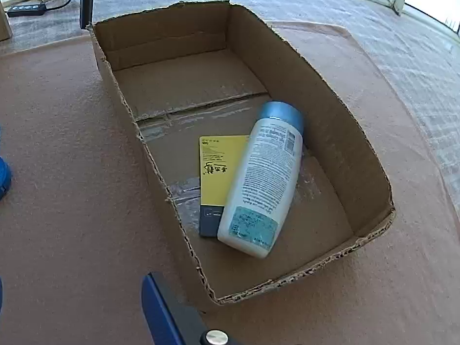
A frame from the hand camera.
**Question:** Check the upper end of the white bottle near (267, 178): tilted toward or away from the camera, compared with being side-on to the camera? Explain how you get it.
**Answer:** Ends: upper (285, 103); lower (242, 251)
Axis, lower to upper (right, down, forward): x=0.31, y=-0.73, z=0.60
Result: Away from the camera

